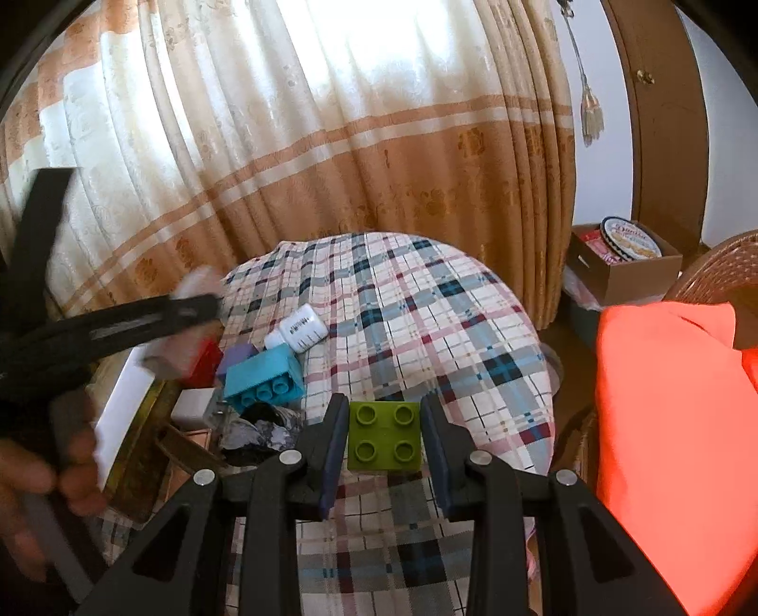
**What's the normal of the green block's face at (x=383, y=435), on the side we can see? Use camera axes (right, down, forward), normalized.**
x=-0.06, y=-0.45, z=-0.89

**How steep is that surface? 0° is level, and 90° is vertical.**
31°

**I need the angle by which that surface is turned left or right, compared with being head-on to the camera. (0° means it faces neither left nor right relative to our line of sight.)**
2° left

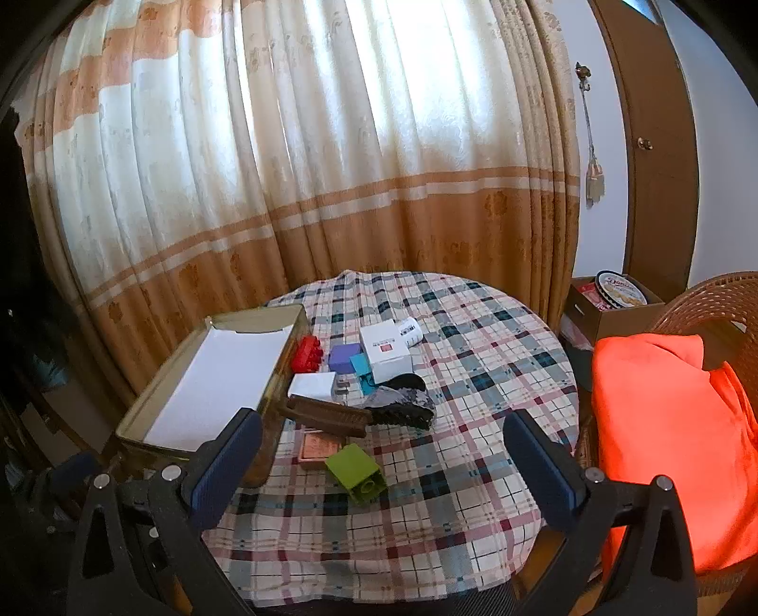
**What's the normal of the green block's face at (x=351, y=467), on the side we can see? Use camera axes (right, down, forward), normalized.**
x=-0.21, y=-0.89, z=-0.40

